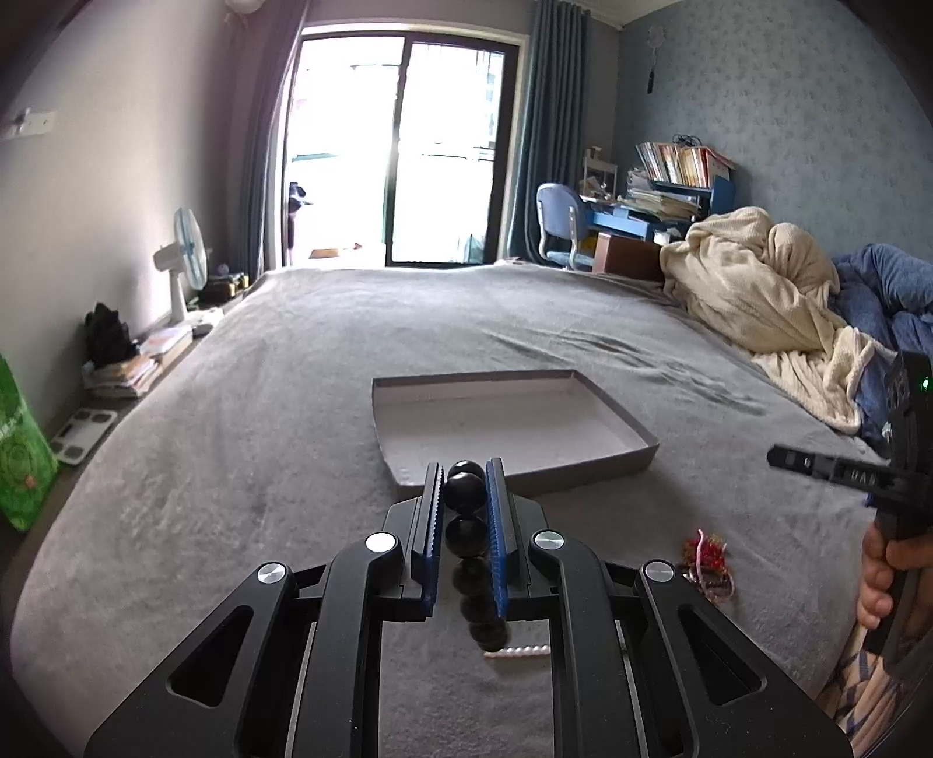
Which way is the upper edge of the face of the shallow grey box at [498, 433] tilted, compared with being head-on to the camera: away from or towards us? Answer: Away
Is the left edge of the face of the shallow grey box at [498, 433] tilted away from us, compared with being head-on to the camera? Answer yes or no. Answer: No
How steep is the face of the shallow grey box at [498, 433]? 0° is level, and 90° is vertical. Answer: 0°
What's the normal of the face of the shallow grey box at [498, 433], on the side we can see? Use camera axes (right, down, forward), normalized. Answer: [0.12, -0.88, -0.46]
